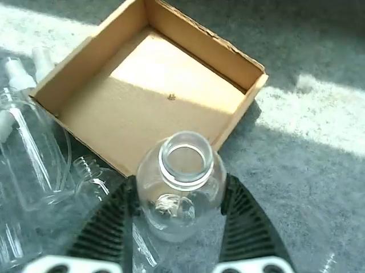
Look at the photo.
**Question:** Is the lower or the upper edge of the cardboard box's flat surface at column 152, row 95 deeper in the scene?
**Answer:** the upper edge

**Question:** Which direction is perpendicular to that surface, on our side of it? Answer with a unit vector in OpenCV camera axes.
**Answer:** [0.04, -0.28, -0.96]

